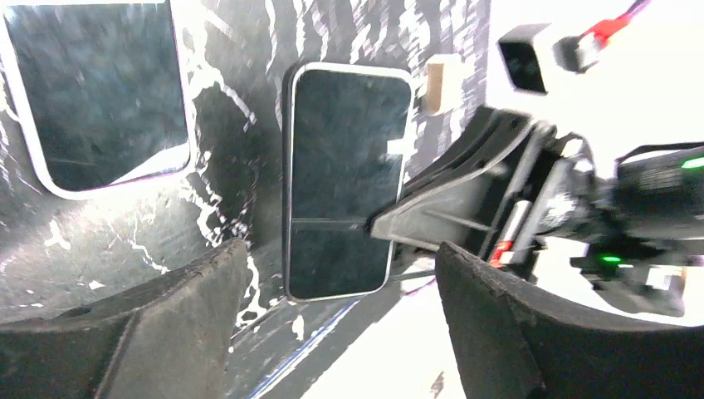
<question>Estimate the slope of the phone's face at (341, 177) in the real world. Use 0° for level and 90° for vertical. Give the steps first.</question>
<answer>Normal (right, down, forward): [0.35, 0.33, -0.88]
Up: [0.78, 0.21, -0.60]
Result: 30°.</answer>
